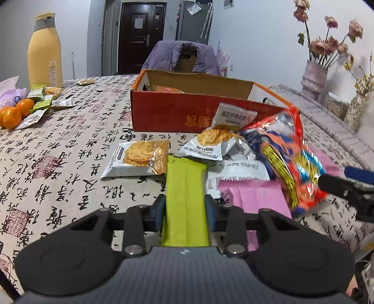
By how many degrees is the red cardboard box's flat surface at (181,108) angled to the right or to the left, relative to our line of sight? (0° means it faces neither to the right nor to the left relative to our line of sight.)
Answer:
to the right by 6 degrees
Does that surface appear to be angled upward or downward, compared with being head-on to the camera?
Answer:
downward
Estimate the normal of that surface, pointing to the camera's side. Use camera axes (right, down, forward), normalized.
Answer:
[0.13, 0.61, -0.78]
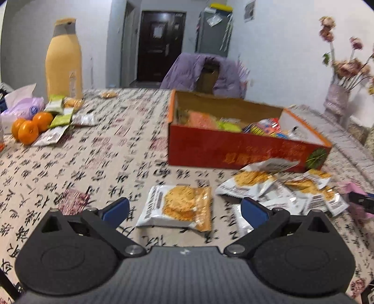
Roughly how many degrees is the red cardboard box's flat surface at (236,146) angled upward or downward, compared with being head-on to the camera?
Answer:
downward by 35 degrees
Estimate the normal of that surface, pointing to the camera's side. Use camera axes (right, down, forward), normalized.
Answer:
[0.04, 0.58, -0.82]
